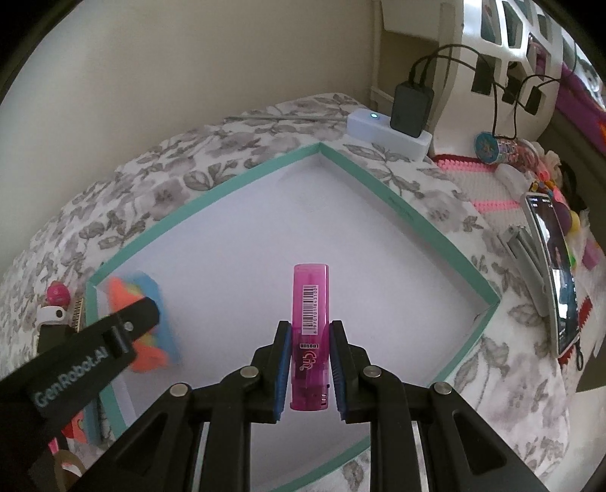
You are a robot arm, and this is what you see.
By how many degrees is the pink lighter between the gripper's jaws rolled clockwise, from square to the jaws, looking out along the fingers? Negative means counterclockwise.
1
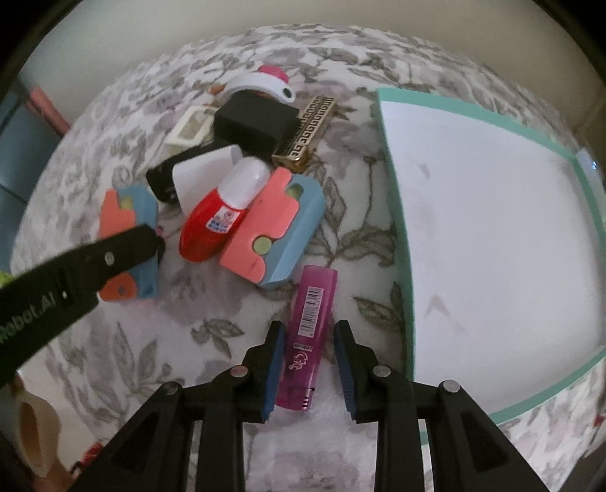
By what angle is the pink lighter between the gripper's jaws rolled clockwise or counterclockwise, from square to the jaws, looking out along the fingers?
12 deg CW
